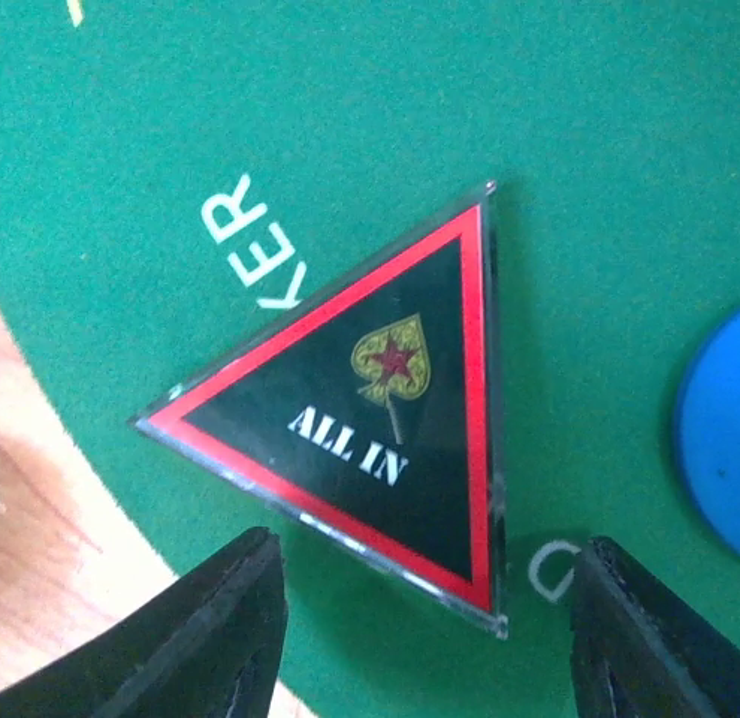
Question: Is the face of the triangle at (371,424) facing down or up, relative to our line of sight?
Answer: down

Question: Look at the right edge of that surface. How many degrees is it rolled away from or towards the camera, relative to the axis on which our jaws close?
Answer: towards the camera by 5 deg

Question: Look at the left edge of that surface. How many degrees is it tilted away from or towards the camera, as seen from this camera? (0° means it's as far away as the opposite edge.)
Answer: away from the camera by 11 deg

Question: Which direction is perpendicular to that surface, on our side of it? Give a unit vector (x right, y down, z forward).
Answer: [-0.20, 0.08, -0.98]

